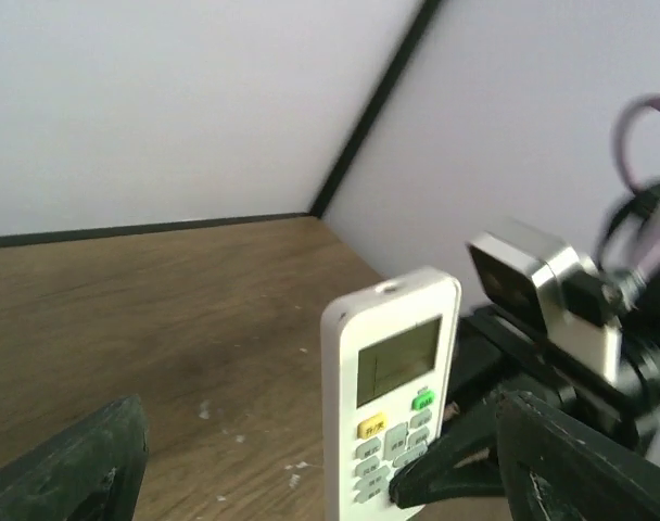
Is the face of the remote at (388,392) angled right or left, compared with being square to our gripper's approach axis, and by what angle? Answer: 31 degrees right
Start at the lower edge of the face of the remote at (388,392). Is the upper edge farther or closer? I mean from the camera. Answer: Closer
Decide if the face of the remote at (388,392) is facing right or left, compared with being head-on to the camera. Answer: Right
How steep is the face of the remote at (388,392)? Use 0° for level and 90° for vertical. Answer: 71 degrees
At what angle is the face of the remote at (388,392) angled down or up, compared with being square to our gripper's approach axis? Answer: 1 degree down
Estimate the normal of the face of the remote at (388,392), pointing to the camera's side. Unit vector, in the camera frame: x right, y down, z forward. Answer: [0.54, 0.36, -0.76]
